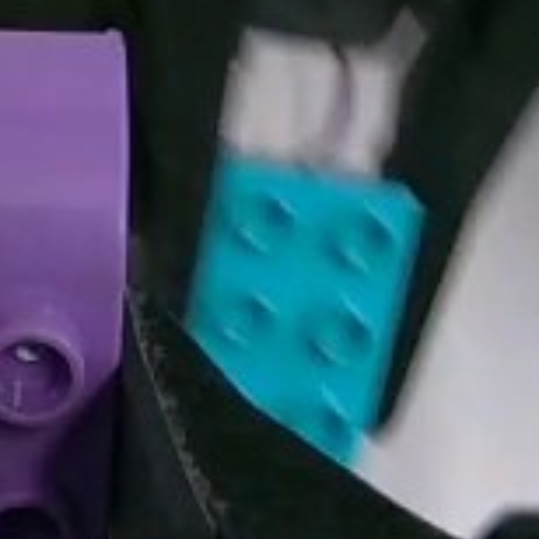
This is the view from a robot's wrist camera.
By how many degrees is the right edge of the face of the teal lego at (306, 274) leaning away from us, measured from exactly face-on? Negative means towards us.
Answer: 4
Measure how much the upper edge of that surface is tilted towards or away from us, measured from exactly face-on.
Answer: Towards by 10 degrees
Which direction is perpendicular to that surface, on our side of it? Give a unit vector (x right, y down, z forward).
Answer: x=0.05, y=0.16, z=-0.99
